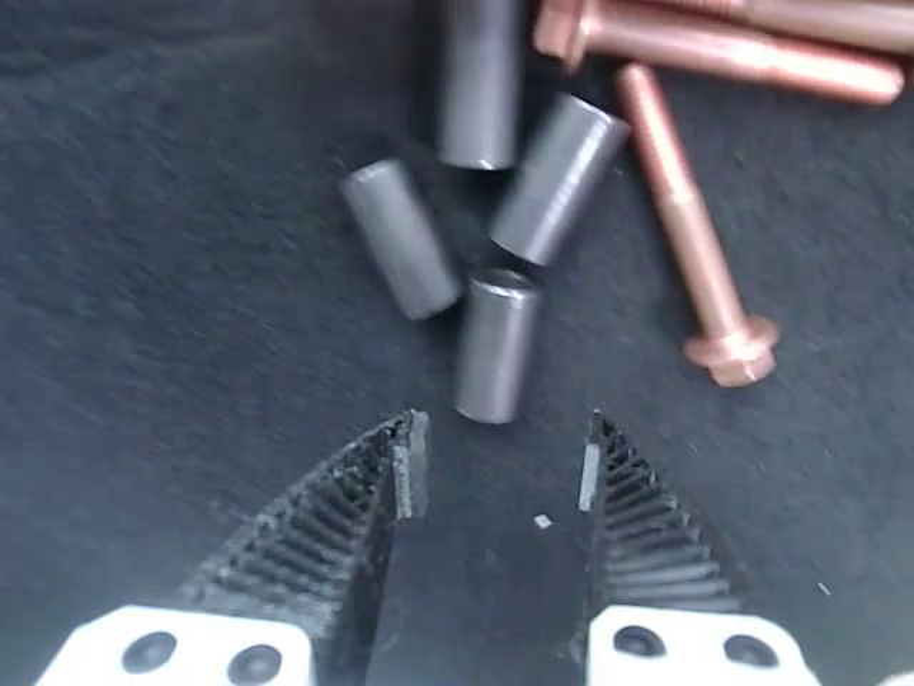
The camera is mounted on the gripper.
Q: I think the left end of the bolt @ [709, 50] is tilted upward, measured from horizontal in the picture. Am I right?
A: Yes
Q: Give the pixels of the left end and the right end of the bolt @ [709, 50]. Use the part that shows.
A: [536, 25] and [905, 81]
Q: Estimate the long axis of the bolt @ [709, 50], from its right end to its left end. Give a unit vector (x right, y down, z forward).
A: (-0.99, -0.13, -0.03)
